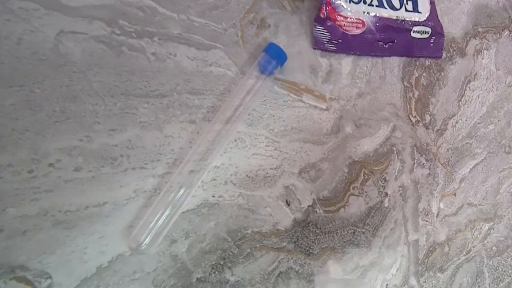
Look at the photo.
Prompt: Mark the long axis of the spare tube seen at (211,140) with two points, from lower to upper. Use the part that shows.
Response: (136,250) and (277,43)

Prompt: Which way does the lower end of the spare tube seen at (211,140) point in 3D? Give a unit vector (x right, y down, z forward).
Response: (-0.51, 0.82, -0.24)

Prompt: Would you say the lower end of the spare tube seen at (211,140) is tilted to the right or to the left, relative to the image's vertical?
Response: Left.

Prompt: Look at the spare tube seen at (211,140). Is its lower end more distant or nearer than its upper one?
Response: Nearer.

